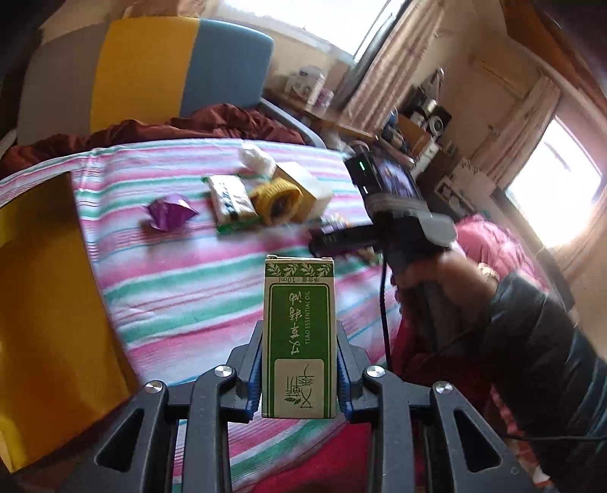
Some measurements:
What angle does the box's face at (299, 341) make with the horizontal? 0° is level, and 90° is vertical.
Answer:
31°.
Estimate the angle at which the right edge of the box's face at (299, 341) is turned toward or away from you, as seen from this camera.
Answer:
Away by 2°.
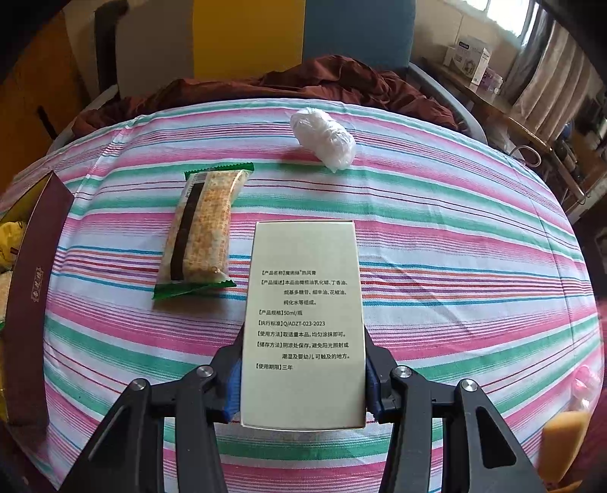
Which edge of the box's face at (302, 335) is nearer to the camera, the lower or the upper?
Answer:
Lower.
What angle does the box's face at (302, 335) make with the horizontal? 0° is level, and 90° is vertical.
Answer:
8°.
